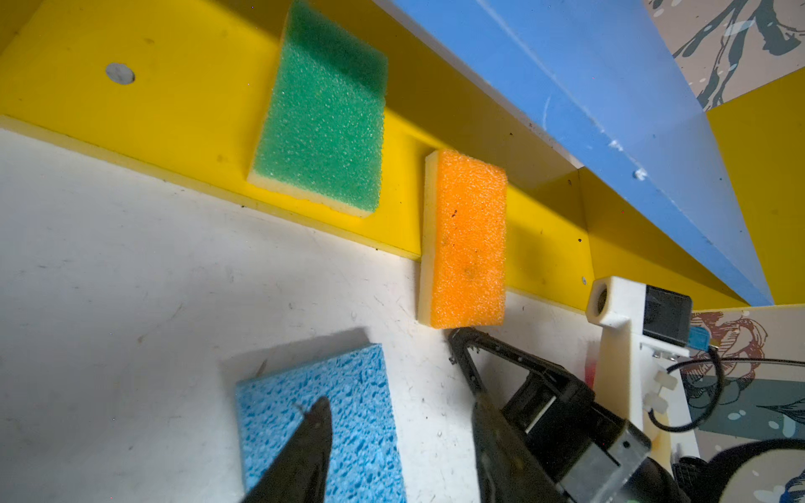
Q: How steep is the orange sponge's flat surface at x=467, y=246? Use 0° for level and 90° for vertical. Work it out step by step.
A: Normal (right, down, forward): [0.49, -0.12, -0.86]
Up: [0.56, -0.24, -0.79]
Result: 9 deg
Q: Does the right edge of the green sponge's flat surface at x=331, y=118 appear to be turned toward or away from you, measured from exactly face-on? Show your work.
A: Normal (right, down, forward): [0.57, -0.22, -0.79]
Result: Away from me
